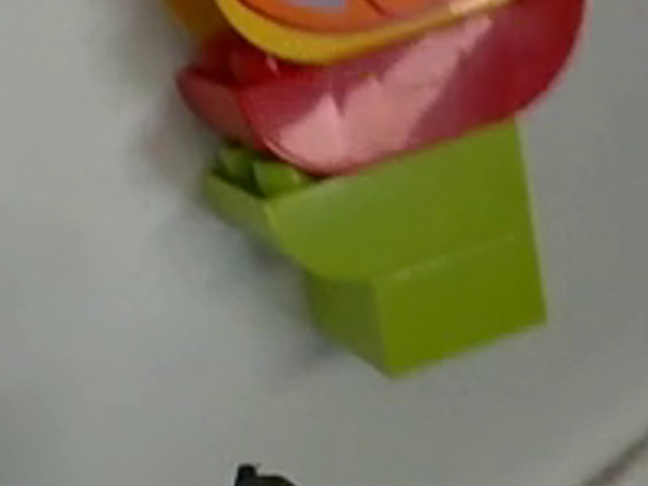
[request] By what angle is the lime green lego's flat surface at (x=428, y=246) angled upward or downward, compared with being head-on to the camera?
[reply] 16 deg down
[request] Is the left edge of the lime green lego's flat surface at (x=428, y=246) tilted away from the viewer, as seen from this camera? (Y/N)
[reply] N
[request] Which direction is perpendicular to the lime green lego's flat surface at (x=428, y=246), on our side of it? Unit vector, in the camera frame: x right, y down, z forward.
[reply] x=0.39, y=0.24, z=-0.89
